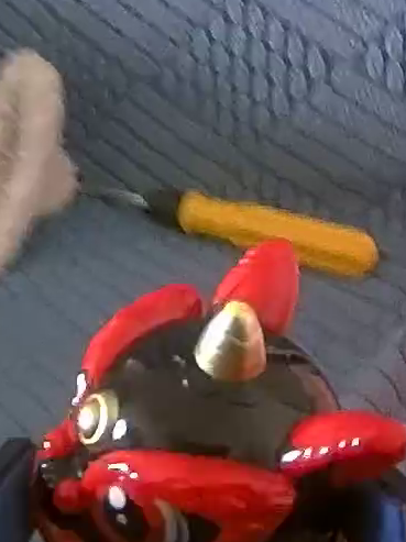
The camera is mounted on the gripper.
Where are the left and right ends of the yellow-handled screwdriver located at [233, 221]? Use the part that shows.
[88, 189] and [379, 255]

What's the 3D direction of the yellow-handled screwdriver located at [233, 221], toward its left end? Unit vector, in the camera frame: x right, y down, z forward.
(-0.92, -0.23, 0.32)

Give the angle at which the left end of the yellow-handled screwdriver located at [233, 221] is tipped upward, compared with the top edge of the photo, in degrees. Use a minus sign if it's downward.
13

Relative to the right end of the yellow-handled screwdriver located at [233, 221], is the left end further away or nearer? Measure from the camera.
further away

